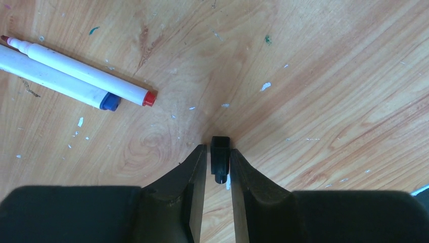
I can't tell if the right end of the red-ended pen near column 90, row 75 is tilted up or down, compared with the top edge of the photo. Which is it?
Down

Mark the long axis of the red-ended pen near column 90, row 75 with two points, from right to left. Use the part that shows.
column 154, row 101 and column 0, row 37

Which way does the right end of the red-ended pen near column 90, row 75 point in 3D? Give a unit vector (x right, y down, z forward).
[0.91, 0.39, 0.12]

